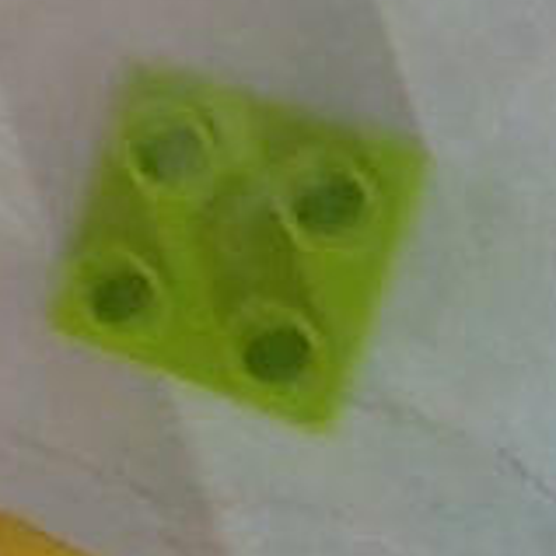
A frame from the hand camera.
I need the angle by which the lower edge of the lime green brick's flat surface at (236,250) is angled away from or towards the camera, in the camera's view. 2° away
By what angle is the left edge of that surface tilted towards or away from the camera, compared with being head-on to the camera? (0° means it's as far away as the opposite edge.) 2° away
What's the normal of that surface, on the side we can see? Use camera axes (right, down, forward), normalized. (0.00, 0.05, -1.00)
